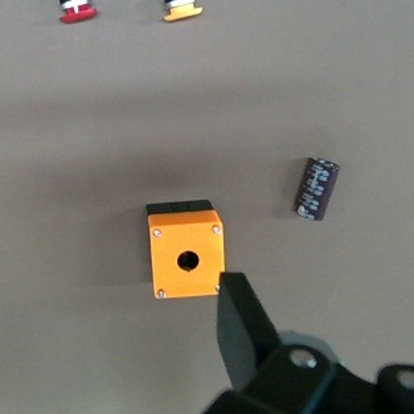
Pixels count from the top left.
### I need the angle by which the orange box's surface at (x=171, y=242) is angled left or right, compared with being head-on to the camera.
Right by 8 degrees.

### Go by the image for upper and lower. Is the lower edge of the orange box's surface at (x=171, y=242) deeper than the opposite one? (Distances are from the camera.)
Yes.

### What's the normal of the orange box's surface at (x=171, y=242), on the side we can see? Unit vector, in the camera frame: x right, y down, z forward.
(0.19, 0.37, -0.91)

